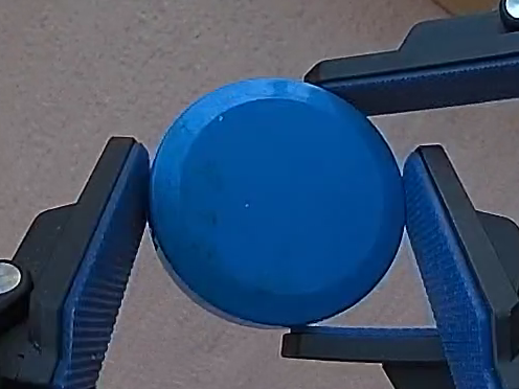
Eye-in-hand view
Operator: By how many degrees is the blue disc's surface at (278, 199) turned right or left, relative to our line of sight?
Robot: right by 11 deg
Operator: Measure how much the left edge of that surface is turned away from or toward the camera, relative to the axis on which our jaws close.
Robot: toward the camera by 10 deg
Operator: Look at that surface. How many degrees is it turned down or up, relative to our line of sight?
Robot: up by 13 deg
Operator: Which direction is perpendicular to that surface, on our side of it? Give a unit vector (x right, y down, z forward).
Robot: (0.16, -0.22, -0.96)
